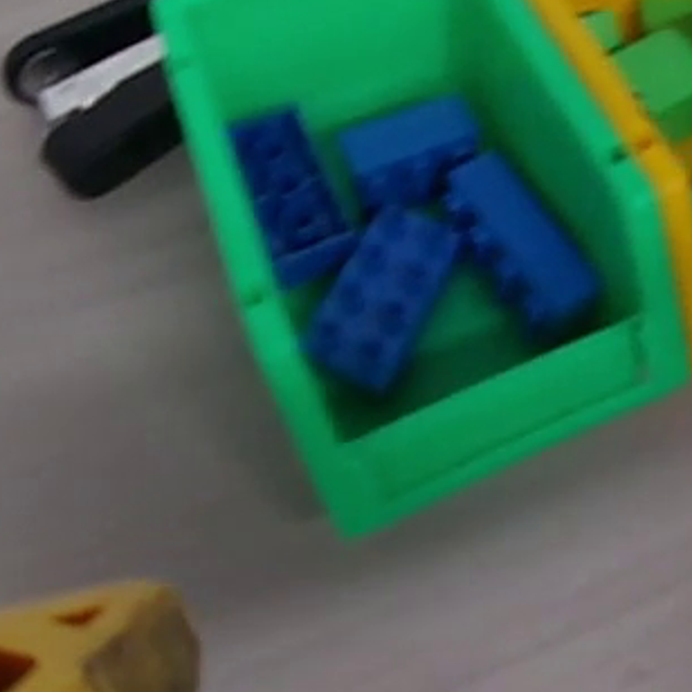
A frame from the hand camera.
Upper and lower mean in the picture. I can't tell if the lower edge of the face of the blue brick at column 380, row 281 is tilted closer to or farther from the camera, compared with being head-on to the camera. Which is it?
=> Closer
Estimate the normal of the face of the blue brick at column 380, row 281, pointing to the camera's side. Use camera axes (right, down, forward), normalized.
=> [-0.07, -0.41, -0.91]
